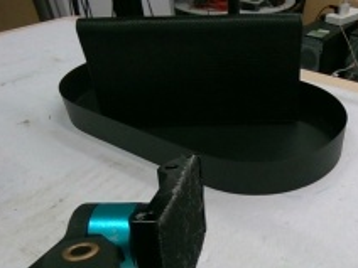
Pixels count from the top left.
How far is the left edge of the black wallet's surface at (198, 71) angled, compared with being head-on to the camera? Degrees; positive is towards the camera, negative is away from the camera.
-7
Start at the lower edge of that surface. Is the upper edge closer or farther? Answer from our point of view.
Closer
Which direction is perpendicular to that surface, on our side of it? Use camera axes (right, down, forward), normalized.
(-0.15, 0.46, -0.87)
